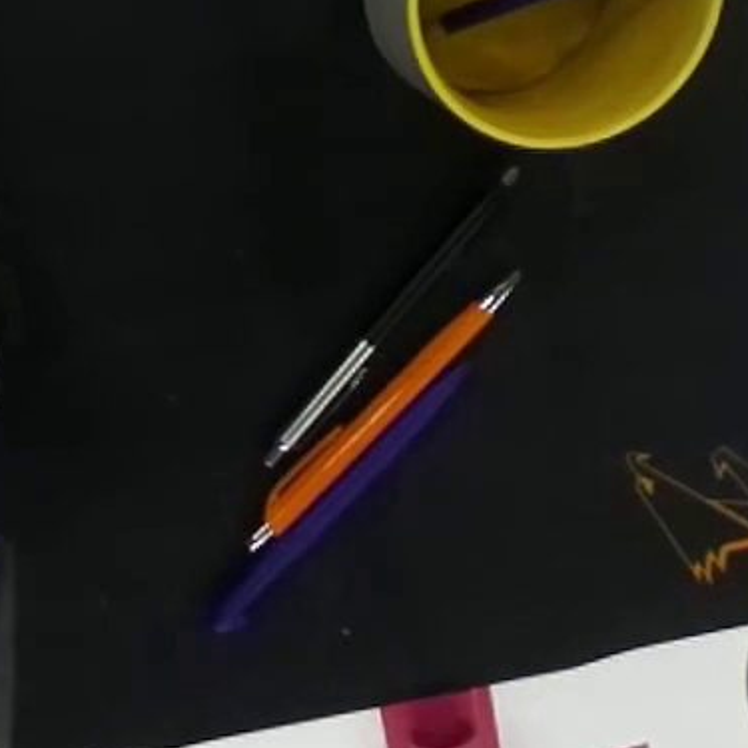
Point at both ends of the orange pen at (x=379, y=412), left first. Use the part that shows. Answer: (x=244, y=545) and (x=520, y=274)
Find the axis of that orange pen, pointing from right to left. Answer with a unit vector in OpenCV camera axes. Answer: [-0.70, 0.71, 0.09]
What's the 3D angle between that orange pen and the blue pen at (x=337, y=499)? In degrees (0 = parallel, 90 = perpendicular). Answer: 2 degrees
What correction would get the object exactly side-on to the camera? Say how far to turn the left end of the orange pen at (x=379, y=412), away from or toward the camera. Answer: turn it toward the camera by 6 degrees
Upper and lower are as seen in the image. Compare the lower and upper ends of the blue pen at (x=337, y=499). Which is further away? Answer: lower
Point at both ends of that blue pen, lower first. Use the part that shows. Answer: (x=210, y=627) and (x=467, y=367)
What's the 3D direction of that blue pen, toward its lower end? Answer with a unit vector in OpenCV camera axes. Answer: [-0.68, 0.72, 0.11]
